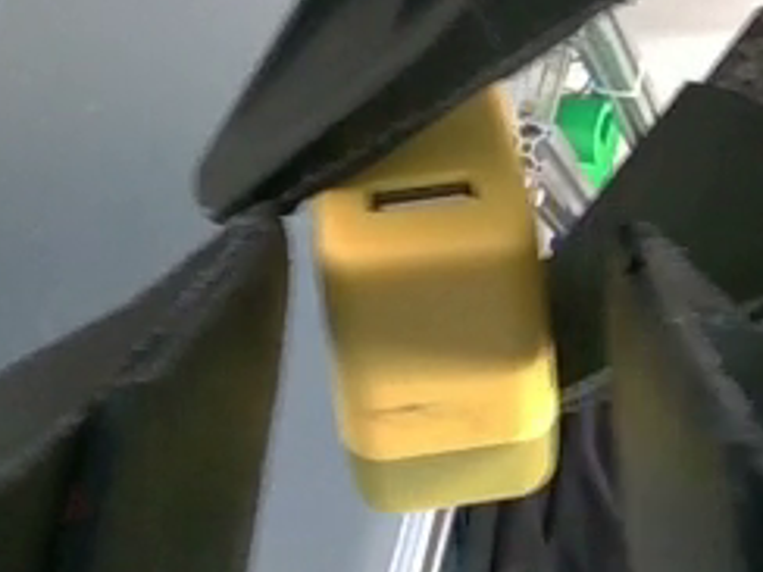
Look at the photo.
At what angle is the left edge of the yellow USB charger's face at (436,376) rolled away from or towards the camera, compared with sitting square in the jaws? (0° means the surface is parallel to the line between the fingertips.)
towards by 8 degrees
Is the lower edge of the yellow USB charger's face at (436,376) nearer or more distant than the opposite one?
more distant
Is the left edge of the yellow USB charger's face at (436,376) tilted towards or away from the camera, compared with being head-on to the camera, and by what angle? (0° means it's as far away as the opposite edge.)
towards by 7 degrees
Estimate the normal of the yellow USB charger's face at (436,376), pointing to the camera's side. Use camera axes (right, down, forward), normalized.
x=0.05, y=0.64, z=-0.77
